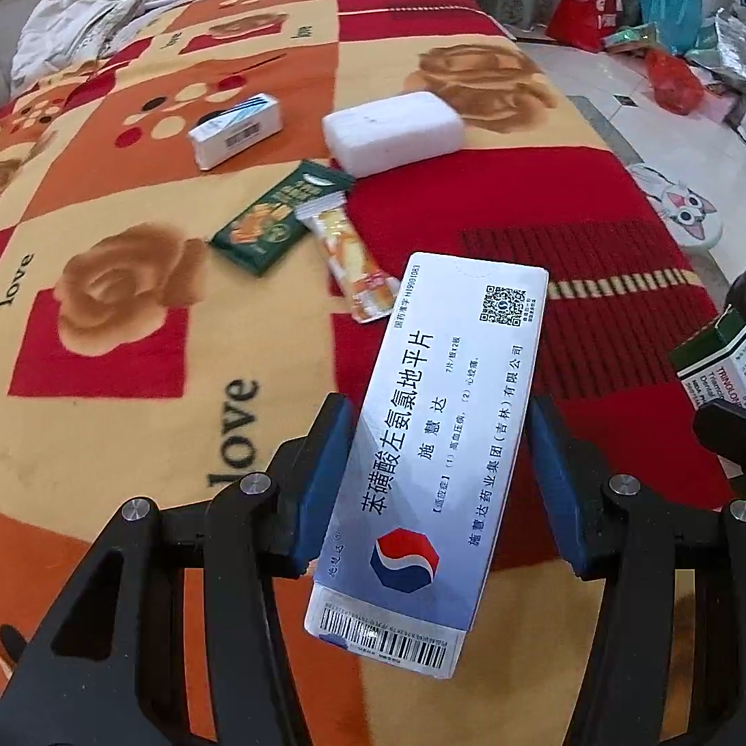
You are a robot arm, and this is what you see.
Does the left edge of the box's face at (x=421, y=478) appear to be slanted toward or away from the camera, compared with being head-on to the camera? away
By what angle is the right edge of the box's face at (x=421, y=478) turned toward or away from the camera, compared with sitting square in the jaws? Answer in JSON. {"direction": "toward", "degrees": 9}
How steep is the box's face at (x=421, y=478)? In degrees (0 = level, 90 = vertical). 13°
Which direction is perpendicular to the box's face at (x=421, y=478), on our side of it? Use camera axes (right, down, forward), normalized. (-0.28, -0.31, -0.91)
